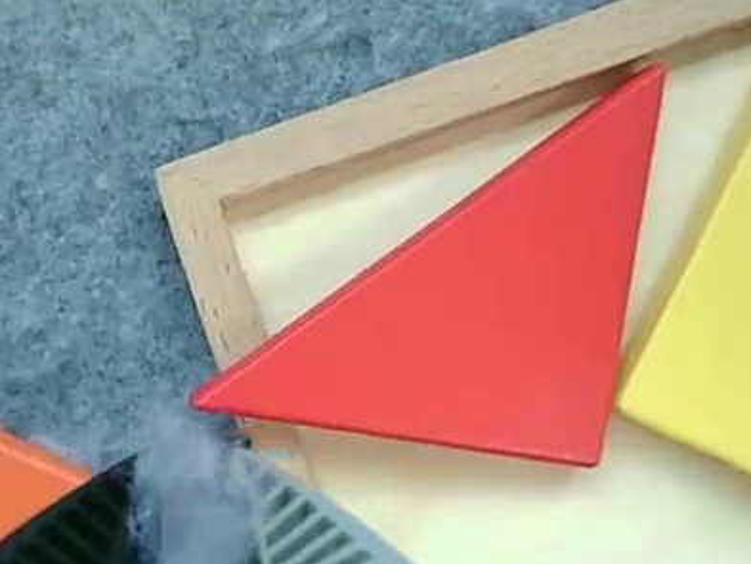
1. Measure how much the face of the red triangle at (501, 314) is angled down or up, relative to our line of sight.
up by 1 degree
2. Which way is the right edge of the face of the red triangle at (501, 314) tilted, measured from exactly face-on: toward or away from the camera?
away from the camera
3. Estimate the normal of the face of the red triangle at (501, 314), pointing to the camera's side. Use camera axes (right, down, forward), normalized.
(0.20, -0.06, -0.98)
